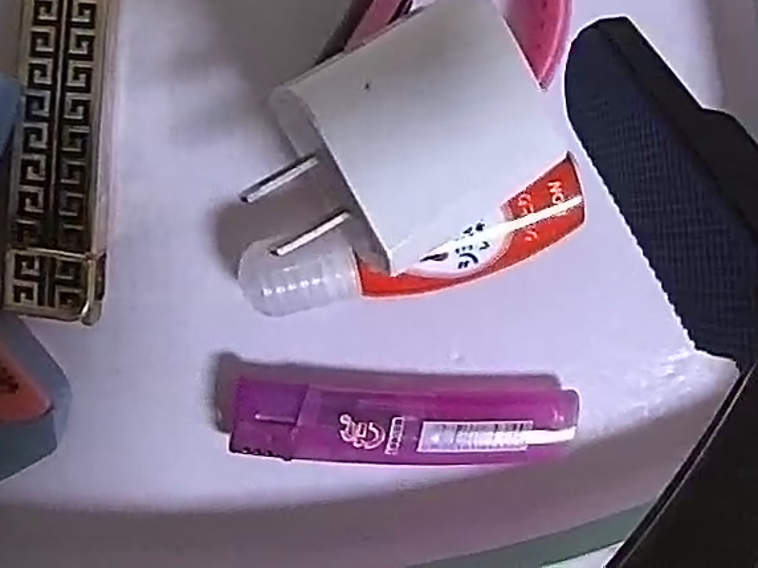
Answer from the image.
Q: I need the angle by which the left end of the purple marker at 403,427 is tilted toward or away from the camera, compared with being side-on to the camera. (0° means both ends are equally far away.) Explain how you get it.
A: Ends: left 230,411; right 578,424
Axis, right to left (right, down, forward): [-0.97, -0.11, -0.19]
Result: Toward the camera by 15°
